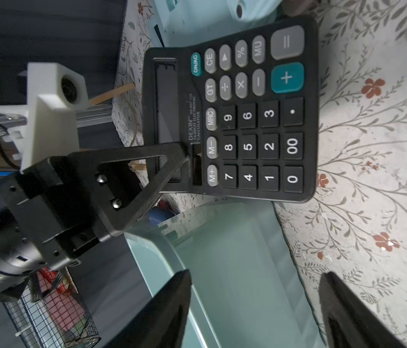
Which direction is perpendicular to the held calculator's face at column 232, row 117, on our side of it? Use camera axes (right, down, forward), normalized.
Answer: (-0.63, 0.08, -0.77)
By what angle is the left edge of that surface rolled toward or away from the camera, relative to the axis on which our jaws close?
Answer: 24° away from the camera
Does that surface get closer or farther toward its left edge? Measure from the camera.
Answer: farther
